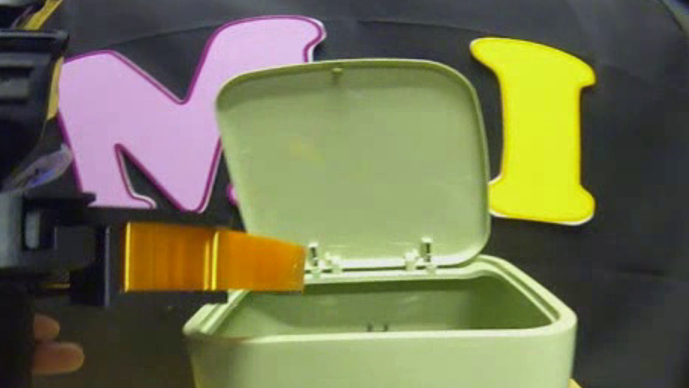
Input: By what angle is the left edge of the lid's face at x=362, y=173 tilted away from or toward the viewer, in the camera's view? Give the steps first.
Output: Normal (right, down, forward): x=-0.04, y=0.14, z=-0.99
Result: 0°.
